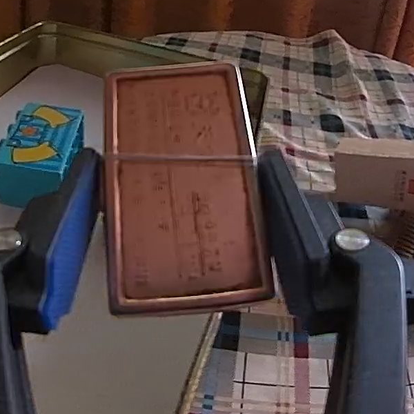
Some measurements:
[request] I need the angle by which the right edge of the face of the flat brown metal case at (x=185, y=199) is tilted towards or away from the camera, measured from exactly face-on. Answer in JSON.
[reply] {"direction": "away", "degrees": 1}
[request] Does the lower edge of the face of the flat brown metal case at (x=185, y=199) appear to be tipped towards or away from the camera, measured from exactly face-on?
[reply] towards
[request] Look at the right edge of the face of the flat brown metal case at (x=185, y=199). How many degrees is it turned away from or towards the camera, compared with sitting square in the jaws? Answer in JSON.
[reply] {"direction": "towards", "degrees": 1}
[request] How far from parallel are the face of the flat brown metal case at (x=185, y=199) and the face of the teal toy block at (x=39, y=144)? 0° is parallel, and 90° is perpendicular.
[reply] 29°
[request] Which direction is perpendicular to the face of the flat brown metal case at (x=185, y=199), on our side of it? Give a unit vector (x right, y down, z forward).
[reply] (0.06, -0.29, -0.96)
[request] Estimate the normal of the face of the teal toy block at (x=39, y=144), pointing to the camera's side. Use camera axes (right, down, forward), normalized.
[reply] (0.16, -0.70, -0.69)
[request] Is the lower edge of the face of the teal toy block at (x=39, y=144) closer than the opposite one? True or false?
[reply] true
